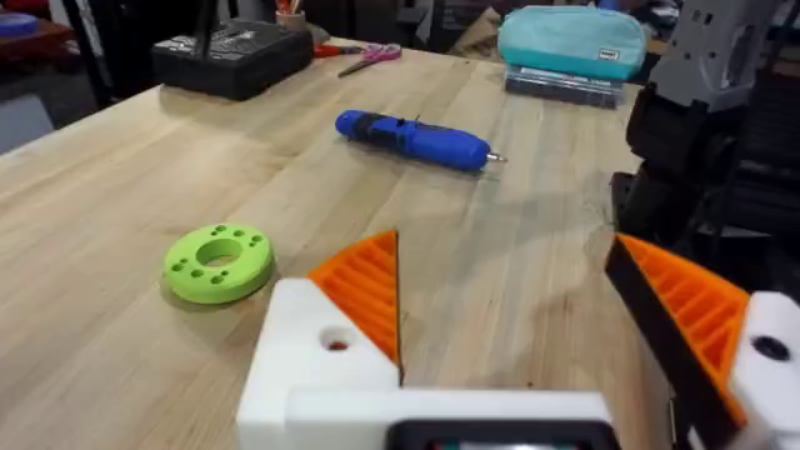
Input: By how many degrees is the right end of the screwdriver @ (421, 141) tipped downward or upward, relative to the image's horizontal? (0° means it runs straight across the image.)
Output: down by 14 deg
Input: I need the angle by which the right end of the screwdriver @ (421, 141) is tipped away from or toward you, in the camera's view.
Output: toward by 21 deg
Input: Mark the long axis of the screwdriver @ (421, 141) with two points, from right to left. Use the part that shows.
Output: (506, 162) and (336, 120)
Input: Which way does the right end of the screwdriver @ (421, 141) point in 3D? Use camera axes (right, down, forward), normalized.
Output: x=0.89, y=0.29, z=-0.34
